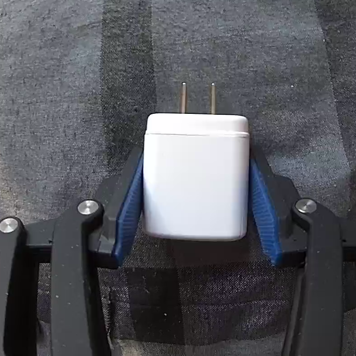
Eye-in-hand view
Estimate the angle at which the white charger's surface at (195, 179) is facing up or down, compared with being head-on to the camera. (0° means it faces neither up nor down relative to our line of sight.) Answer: Down by 5°.
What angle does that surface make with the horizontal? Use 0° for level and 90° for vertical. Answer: 2°.
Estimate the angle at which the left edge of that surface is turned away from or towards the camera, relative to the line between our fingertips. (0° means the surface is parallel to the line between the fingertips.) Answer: Away by 2°.
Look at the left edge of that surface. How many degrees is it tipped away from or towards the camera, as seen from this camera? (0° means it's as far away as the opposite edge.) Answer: Away by 3°.
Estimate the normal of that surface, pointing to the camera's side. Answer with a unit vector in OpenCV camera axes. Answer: (-0.11, 0.08, -0.99)
